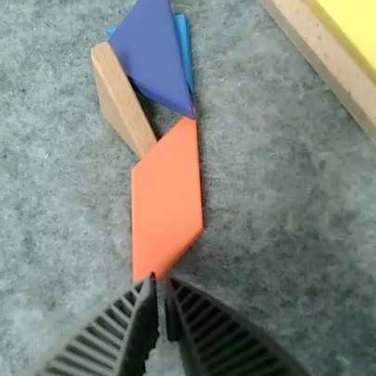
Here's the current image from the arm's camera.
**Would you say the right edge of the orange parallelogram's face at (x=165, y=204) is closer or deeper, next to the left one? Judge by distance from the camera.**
Closer

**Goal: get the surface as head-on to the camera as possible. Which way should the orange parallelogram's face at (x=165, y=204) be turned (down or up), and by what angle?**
Turn it down by 17 degrees

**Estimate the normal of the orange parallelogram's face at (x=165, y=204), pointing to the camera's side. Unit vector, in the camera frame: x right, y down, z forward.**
[-0.14, -0.32, -0.94]

